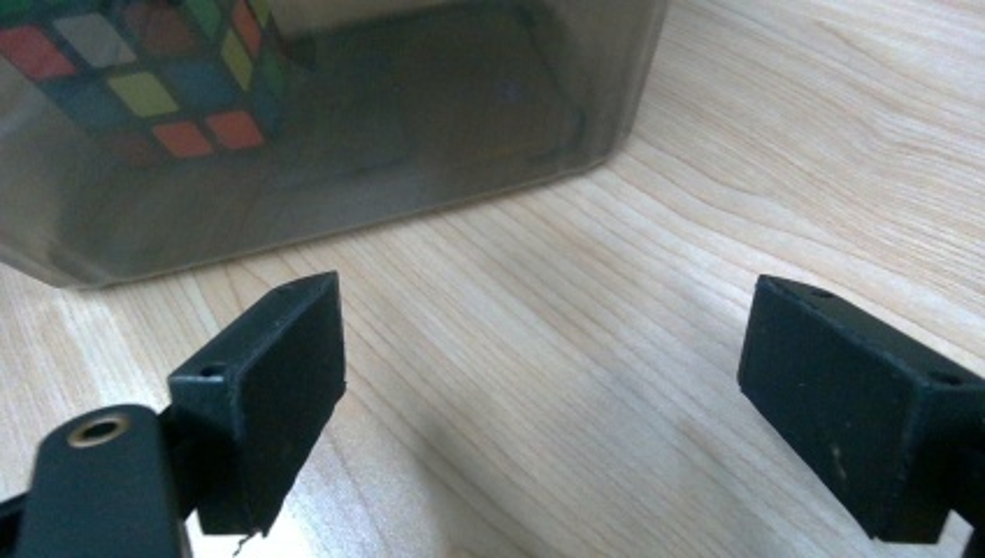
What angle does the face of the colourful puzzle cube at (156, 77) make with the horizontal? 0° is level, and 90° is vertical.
87 degrees

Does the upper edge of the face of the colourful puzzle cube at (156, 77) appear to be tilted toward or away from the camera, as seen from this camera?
toward

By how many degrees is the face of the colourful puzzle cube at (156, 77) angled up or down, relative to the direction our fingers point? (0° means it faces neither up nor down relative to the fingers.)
40 degrees down

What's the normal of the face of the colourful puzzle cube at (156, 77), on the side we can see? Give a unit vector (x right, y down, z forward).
(0.23, 0.83, -0.51)

